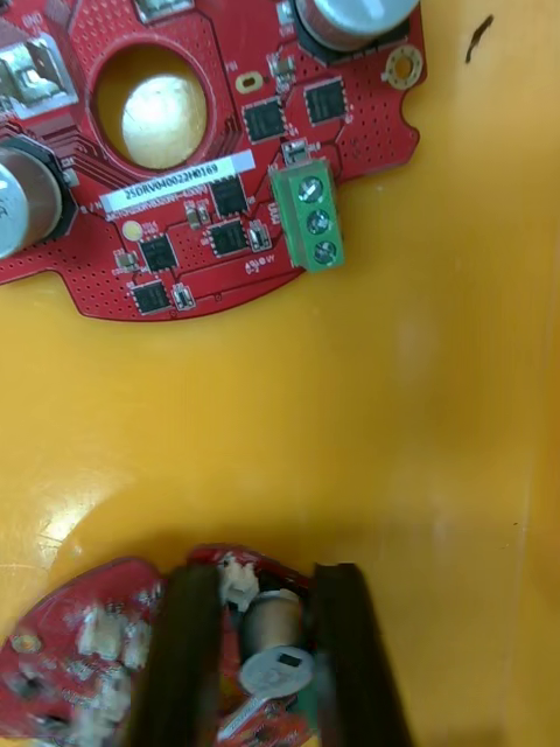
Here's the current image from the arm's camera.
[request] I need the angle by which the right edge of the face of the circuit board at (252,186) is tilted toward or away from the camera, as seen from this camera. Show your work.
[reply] Normal (right, down, forward): (0.08, 0.48, -0.87)
Result: 1 degree away.
